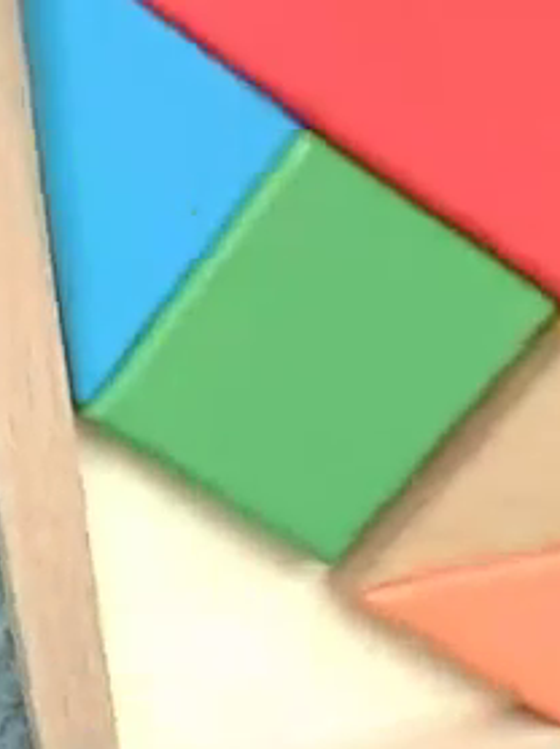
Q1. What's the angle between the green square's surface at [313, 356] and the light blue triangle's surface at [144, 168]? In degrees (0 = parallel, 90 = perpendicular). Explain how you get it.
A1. Normal (right, down, forward): x=0.34, y=0.19, z=-0.92
Other normal: x=0.32, y=0.18, z=-0.93
Result: 1 degree.

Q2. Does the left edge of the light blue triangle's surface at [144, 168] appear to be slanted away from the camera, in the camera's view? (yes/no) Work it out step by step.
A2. Normal (right, down, forward): x=0.32, y=0.18, z=-0.93
Result: No.

